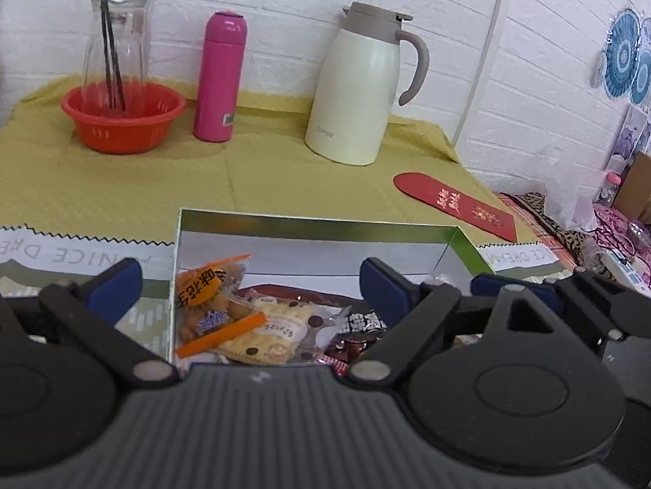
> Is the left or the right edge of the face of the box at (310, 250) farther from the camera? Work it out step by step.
Normal (right, down, forward): [0.26, 0.63, -0.73]
Result: Right.
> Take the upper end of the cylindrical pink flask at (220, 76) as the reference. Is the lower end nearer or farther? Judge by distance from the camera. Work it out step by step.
Ends: lower (212, 142); upper (228, 11)
Axis, upper to lower (right, down, forward): [-0.24, 0.79, 0.56]
Result: Farther.
